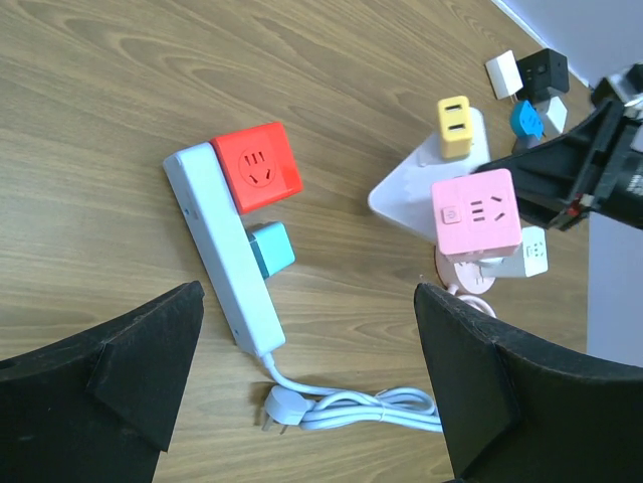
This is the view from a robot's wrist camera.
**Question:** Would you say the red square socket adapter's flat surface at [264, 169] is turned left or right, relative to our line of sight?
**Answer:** Right

